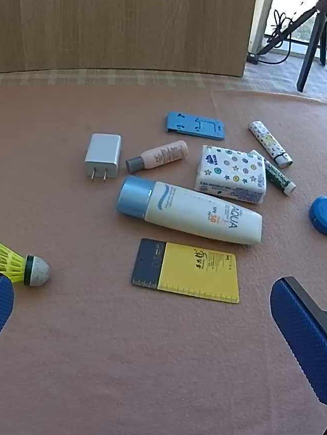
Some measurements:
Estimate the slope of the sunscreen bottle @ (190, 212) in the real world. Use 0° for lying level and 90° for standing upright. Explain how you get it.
Ends: right (263, 232); left (118, 192)
Axis, left to right (right, down, forward): [0.96, 0.27, 0.01]
Up: [0.11, -0.55, -0.83]
Result: 3 degrees.
